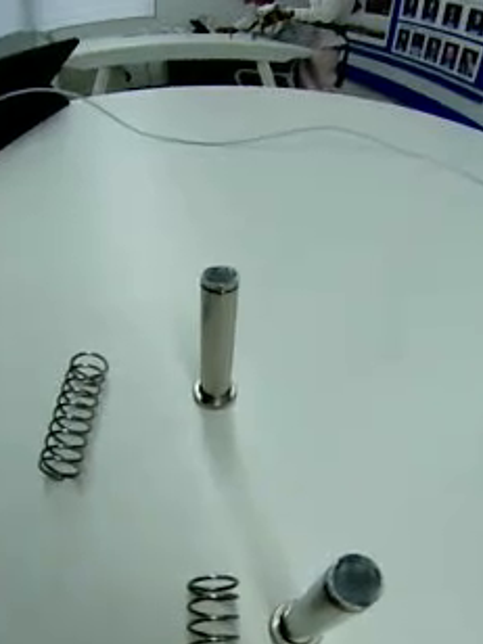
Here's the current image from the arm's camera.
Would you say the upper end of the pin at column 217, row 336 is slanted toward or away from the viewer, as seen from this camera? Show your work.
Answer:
Ends: upper column 220, row 267; lower column 214, row 406
Axis, lower to upper (right, down, forward): x=0.08, y=-0.74, z=-0.67
Result: toward
